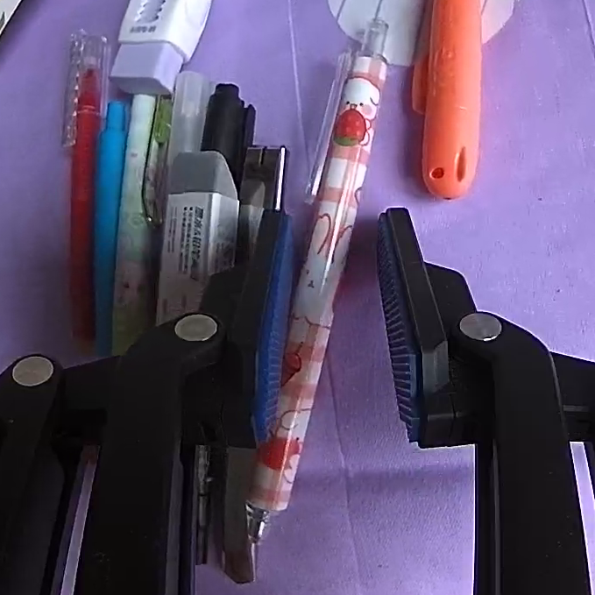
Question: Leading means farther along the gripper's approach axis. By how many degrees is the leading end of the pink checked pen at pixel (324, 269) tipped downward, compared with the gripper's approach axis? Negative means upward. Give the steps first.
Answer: Ends: upper (376, 21); lower (268, 513)
Axis, lower to upper (right, down, forward): [0.22, -0.98, -0.03]
Fingers: [0.05, -0.61, 0.79]
Result: -54

